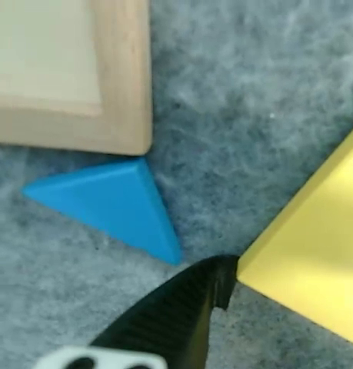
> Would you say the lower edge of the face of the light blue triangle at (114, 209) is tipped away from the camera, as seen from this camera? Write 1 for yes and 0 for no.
1
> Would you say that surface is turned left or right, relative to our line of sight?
Left
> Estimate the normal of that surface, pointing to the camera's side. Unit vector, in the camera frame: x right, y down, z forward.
x=-0.16, y=0.49, z=-0.86
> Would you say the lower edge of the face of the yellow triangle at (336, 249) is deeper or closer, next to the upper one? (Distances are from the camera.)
Deeper
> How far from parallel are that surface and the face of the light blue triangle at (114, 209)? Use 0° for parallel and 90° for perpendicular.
6°
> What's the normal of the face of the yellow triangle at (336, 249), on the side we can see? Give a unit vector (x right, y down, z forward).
x=-0.24, y=0.42, z=-0.88
